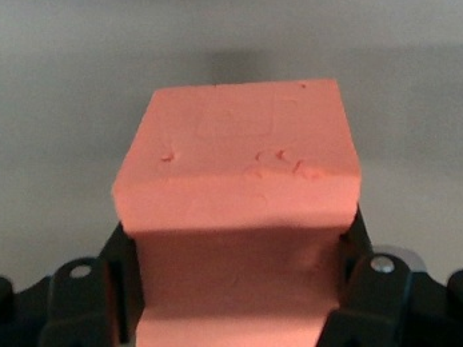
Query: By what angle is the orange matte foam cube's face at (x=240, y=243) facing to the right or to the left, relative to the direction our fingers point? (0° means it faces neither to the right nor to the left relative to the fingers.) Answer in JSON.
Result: {"direction": "left", "degrees": 1}
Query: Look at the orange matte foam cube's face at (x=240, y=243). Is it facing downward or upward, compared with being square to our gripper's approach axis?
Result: Down.
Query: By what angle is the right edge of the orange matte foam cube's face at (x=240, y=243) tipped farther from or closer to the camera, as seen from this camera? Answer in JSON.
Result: {"direction": "closer", "degrees": 5}
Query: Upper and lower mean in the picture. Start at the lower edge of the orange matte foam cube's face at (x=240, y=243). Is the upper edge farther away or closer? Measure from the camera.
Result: Closer.
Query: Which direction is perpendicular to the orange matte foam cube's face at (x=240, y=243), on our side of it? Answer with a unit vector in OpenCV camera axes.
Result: [-0.08, 0.51, -0.86]
